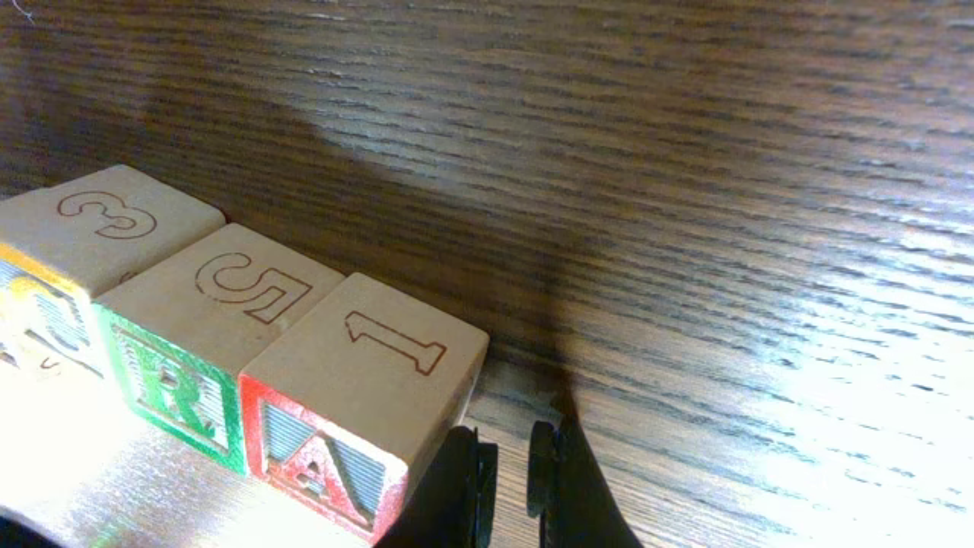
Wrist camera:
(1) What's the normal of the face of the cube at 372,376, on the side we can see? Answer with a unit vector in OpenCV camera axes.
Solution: (0.23, -0.75, -0.63)
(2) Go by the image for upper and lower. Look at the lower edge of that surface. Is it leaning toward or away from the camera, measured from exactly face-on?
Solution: Toward.
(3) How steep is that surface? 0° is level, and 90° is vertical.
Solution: 88 degrees.
